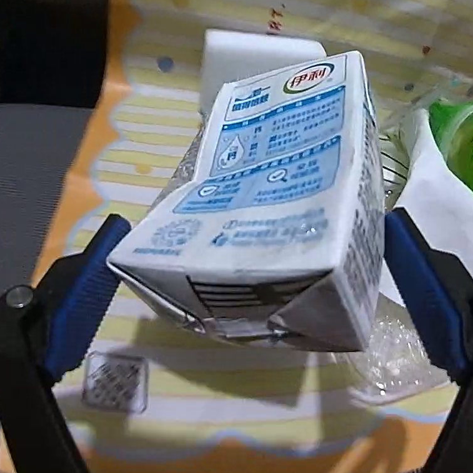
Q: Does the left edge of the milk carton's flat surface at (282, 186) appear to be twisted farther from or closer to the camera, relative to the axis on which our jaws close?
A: farther
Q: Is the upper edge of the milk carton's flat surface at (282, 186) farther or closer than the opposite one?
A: farther
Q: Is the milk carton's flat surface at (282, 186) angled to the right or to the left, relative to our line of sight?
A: left
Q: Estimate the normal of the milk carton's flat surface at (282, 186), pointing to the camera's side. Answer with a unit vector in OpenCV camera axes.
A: x=-0.38, y=-0.64, z=-0.67
